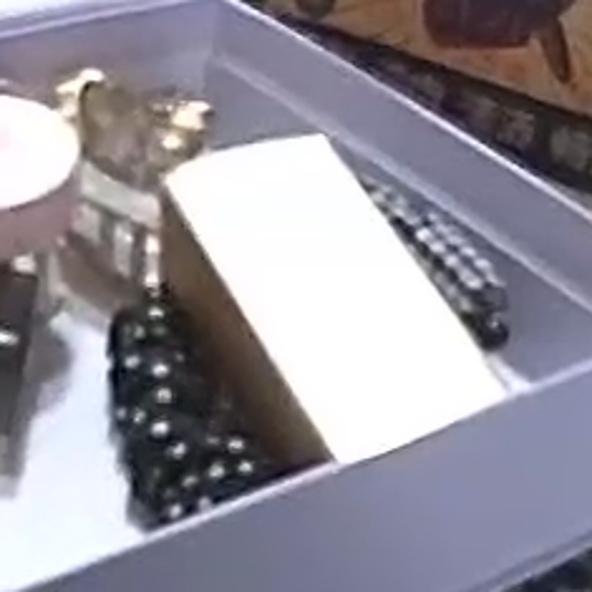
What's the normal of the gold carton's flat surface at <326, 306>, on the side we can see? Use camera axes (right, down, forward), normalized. (0.03, -0.69, -0.72)
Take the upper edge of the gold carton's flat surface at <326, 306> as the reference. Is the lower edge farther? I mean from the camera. nope
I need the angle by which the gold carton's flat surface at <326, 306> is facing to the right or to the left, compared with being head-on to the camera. to the right by 4°
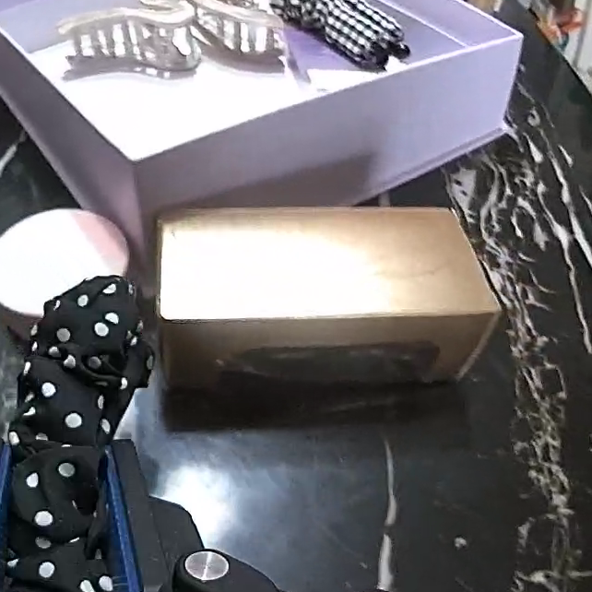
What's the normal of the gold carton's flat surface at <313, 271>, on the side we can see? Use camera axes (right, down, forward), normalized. (0.13, -0.65, -0.75)
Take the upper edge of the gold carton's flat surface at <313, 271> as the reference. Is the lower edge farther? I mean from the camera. nope
